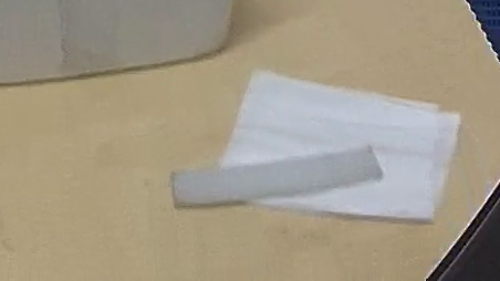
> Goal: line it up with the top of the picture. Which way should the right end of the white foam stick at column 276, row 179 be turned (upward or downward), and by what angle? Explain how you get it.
Ends: right column 380, row 160; left column 171, row 189
Result: Turn it 8° down.
